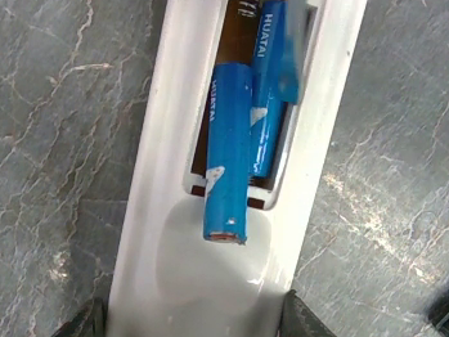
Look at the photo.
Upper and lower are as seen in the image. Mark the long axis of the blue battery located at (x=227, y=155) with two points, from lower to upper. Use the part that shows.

(x=226, y=243) and (x=228, y=63)

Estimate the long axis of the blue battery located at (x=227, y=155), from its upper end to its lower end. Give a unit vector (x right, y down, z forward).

(-0.01, 0.99, -0.14)

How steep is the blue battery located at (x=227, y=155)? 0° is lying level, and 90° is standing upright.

11 degrees

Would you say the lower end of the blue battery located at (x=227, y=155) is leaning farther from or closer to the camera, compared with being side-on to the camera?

Closer to the camera

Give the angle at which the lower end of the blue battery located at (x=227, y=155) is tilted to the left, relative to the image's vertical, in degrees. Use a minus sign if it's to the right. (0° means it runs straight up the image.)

1

